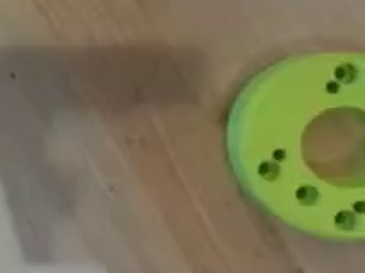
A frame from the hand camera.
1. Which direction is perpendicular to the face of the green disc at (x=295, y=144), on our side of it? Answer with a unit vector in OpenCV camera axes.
x=0.28, y=0.11, z=-0.95
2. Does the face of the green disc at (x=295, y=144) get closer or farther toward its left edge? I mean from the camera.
closer
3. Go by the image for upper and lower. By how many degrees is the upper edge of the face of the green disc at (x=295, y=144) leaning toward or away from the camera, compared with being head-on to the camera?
toward by 7°
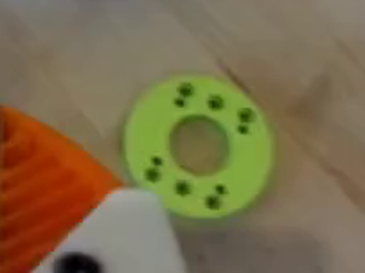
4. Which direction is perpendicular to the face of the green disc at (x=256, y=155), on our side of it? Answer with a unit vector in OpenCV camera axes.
x=0.17, y=-0.12, z=-0.98
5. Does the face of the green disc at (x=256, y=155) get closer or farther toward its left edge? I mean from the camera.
closer
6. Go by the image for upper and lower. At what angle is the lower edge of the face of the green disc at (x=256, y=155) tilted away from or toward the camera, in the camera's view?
toward by 6°
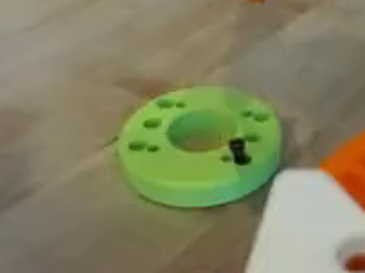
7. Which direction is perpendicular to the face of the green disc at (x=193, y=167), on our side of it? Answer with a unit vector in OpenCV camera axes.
x=-0.09, y=-0.75, z=-0.65
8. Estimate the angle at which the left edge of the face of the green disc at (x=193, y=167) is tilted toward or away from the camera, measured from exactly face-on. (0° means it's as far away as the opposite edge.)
away by 7°
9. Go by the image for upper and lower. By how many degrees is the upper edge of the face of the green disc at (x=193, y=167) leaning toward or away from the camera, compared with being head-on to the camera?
away by 46°
